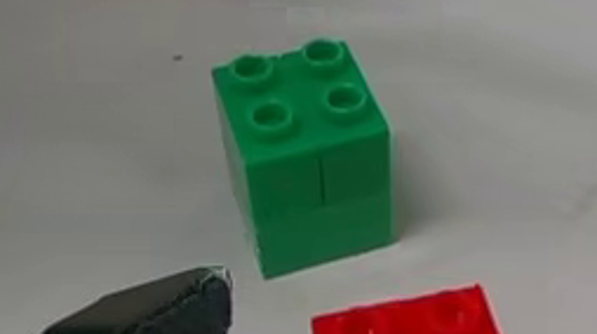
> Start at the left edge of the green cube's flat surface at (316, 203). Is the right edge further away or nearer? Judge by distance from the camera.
further away
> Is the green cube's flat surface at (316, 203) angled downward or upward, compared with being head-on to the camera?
down
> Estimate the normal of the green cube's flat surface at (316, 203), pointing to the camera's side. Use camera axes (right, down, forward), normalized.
x=0.25, y=0.66, z=-0.71
